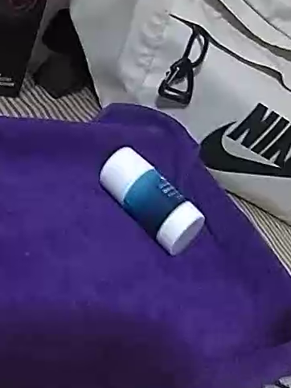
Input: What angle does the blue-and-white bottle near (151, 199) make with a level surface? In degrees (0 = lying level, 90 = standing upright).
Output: 2°
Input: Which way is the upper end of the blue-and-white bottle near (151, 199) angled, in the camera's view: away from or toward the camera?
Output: away
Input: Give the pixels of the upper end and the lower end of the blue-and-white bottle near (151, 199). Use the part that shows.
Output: (109, 157) and (191, 243)
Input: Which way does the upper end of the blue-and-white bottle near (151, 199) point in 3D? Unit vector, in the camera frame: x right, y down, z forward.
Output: (-0.67, -0.66, 0.34)
